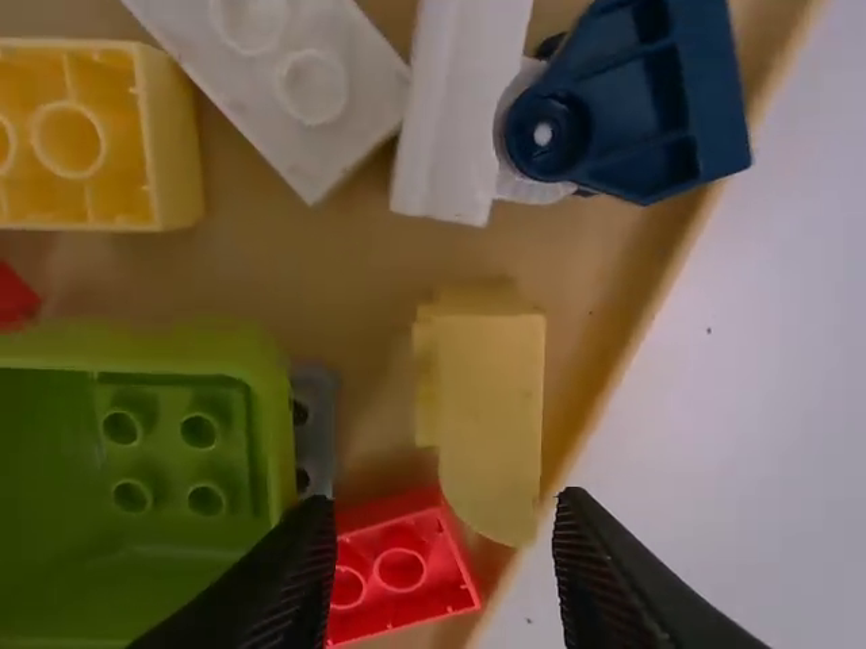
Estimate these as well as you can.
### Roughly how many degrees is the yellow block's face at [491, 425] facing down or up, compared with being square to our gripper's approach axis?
up by 13 deg

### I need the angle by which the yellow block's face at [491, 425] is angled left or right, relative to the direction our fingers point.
left by 2 deg

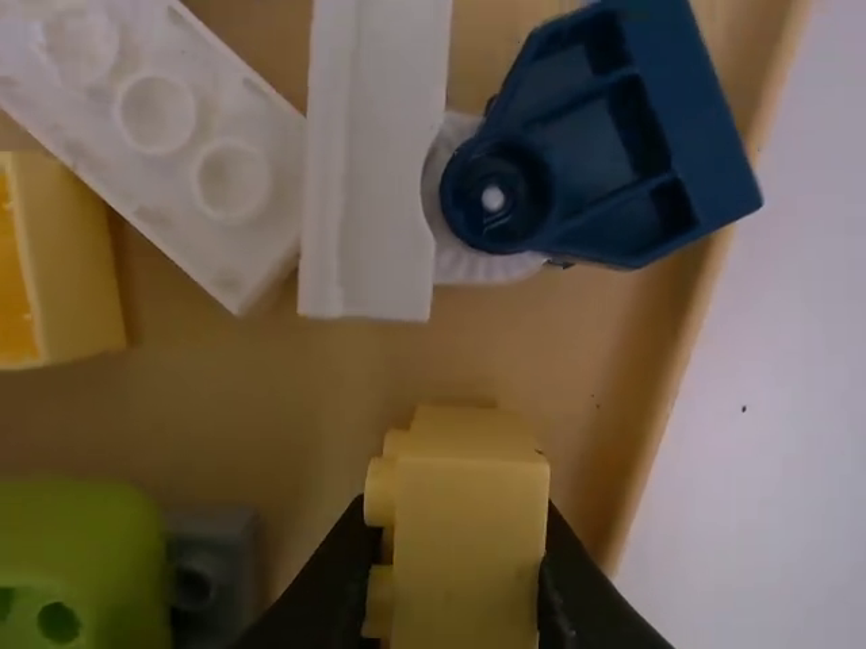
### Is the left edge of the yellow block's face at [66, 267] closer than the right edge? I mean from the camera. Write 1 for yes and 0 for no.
1

